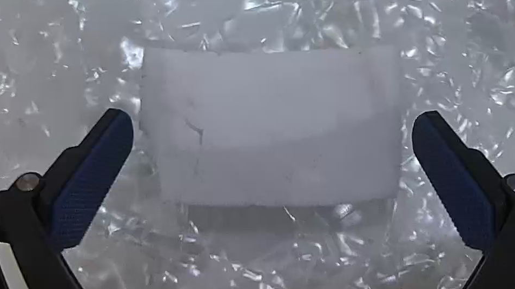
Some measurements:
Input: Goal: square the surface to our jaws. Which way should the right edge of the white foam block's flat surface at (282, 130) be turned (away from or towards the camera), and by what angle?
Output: turn it away from the camera by 1 degree
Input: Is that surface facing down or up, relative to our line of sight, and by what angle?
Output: down by 3 degrees
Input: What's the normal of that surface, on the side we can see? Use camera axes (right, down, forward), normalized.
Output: [-0.04, 0.10, -0.99]
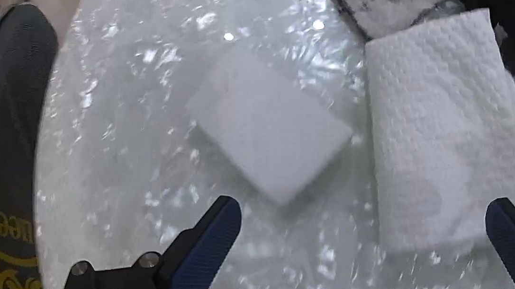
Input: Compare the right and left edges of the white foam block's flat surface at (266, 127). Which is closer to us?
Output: the right edge
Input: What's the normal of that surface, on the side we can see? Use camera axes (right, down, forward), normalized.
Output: [-0.24, -0.29, -0.93]
